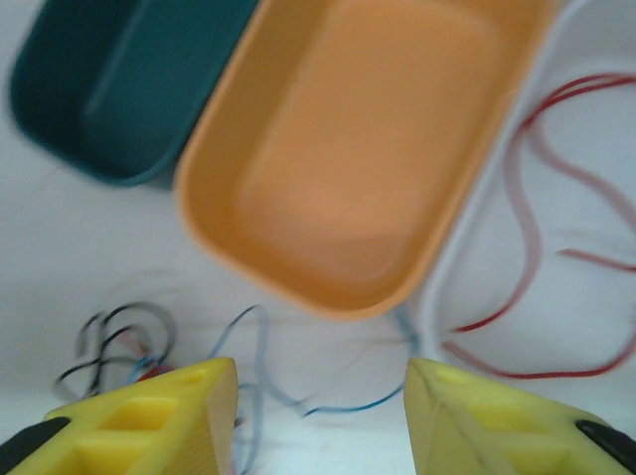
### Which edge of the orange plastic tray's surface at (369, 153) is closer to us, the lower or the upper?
The lower edge

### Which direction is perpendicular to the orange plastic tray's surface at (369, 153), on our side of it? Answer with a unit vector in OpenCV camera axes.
[-0.24, -0.10, -0.96]

